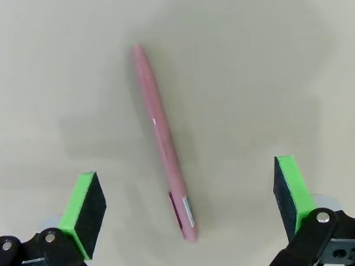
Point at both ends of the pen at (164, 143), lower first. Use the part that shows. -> (192, 242) and (138, 45)
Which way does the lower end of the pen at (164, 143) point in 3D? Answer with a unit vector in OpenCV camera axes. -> x=0.22, y=0.88, z=0.43
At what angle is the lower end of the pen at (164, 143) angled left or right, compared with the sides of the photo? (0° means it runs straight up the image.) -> 15 degrees right
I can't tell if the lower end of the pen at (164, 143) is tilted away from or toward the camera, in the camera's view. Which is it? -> away from the camera
